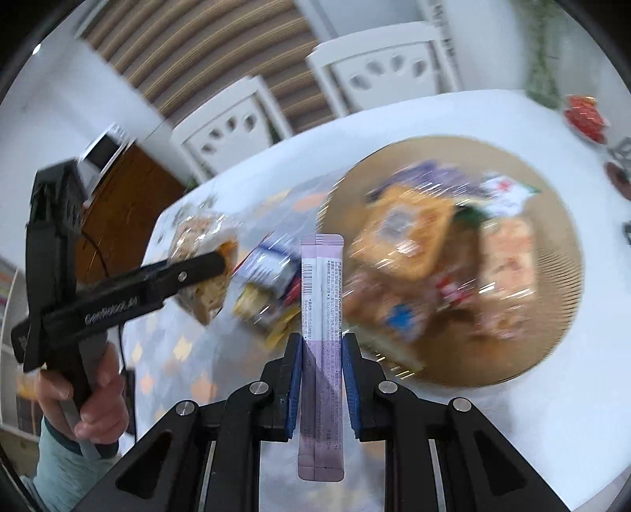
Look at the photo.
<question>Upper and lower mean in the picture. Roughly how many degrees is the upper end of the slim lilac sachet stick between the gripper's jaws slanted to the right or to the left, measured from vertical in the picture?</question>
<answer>1 degree right</answer>
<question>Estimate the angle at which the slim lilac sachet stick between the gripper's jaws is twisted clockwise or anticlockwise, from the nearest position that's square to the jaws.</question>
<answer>1 degree clockwise</answer>
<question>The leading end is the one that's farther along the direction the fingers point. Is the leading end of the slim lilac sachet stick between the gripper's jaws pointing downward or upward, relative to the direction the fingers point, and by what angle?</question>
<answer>60 degrees up</answer>
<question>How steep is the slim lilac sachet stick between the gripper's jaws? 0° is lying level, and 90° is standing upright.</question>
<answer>10 degrees</answer>
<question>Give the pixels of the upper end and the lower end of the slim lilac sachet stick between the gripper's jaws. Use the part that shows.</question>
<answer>(323, 234) and (321, 481)</answer>
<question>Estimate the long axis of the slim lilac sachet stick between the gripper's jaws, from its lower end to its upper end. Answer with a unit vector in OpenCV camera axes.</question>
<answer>(0.01, -0.93, 0.35)</answer>
